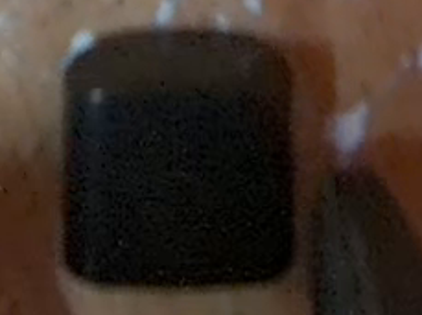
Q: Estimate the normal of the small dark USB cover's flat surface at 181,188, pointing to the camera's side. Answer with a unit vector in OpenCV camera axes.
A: x=0.03, y=0.52, z=-0.85
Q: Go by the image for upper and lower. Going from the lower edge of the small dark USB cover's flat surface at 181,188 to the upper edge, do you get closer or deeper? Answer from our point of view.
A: closer
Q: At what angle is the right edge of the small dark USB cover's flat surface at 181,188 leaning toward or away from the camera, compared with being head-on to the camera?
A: away by 1°
